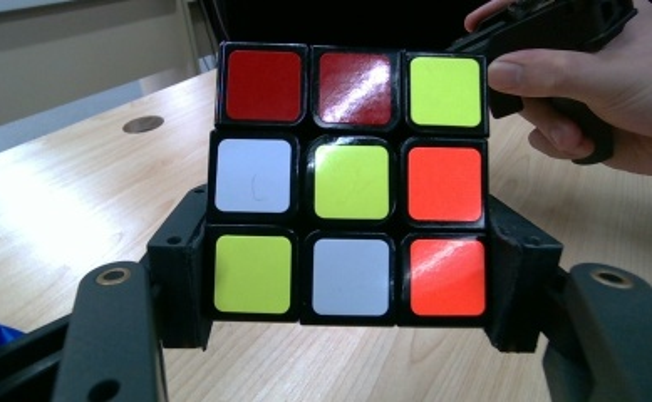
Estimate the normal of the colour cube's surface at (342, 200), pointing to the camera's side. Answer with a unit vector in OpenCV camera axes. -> x=0.10, y=-0.04, z=-0.99
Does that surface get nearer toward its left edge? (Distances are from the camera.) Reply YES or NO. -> YES
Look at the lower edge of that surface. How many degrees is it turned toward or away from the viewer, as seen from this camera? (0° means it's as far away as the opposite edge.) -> Toward by 3°
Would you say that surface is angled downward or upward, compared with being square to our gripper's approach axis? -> Up
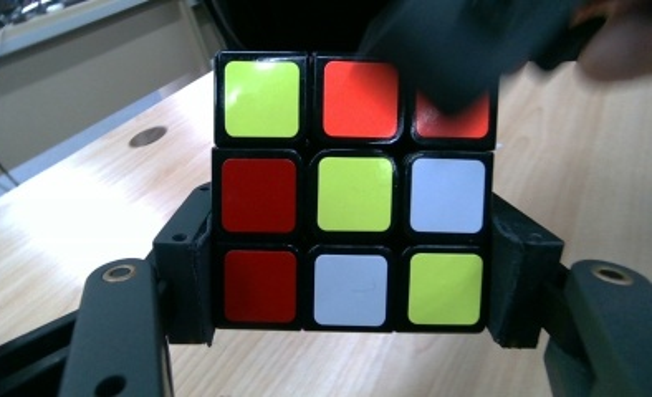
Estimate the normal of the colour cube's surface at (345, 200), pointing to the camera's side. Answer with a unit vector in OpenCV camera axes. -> x=0.04, y=0.07, z=-1.00
